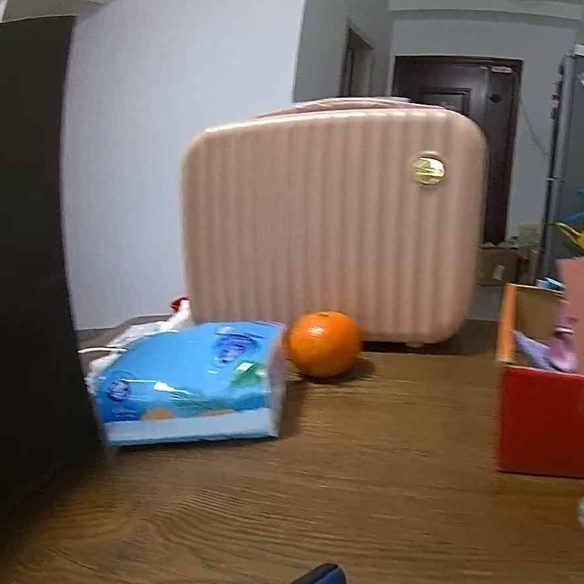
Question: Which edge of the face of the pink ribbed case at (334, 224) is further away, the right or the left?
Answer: The left edge.

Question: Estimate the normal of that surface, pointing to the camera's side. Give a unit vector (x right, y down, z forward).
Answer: x=-0.33, y=0.23, z=-0.92

